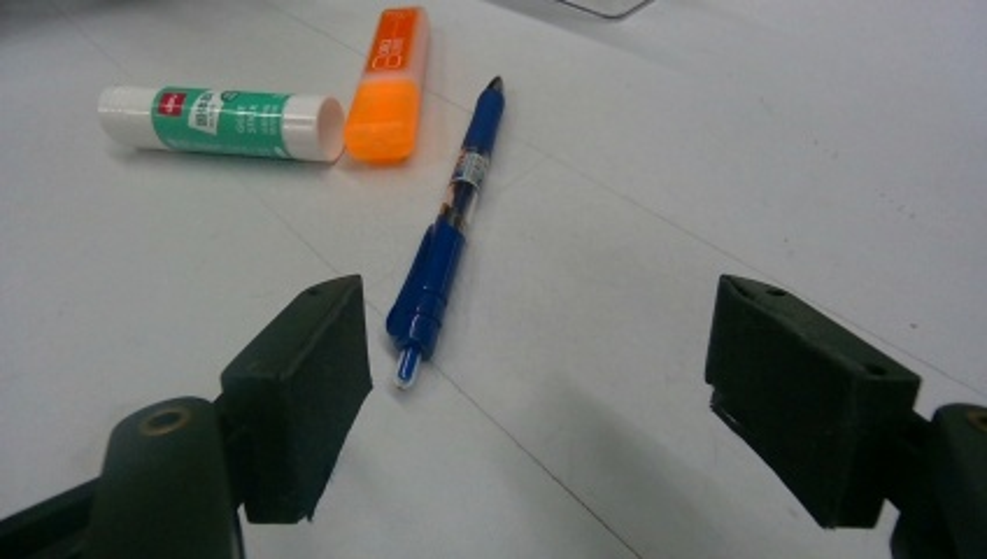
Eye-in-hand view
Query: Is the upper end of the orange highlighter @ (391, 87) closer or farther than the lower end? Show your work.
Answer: Ends: upper (406, 2); lower (376, 165)
Axis, lower to upper (right, down, forward): x=-0.02, y=-0.79, z=0.61
Result: farther
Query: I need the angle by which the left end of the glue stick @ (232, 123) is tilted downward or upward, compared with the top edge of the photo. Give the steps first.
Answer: Ends: left (98, 115); right (343, 129)
Result: upward by 3 degrees
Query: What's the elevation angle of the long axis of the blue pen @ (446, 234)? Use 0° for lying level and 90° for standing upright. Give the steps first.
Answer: Ends: upper (501, 78); lower (393, 385)
Axis, lower to upper (right, down, forward): x=0.21, y=-0.79, z=0.57
Up: x=-0.06, y=-0.60, z=-0.80
Result: 0 degrees
